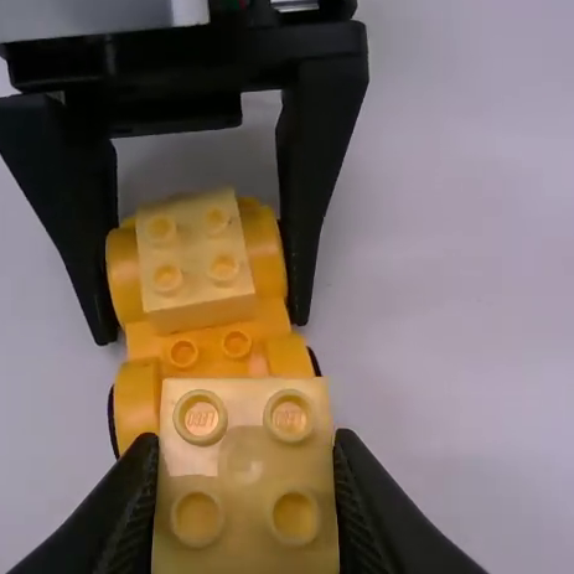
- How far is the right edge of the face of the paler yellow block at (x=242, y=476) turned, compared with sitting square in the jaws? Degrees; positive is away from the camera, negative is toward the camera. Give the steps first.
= Normal (right, down, forward): (0.06, -0.34, -0.94)
Line between the fingertips: (1.00, -0.01, 0.07)
Result: 0
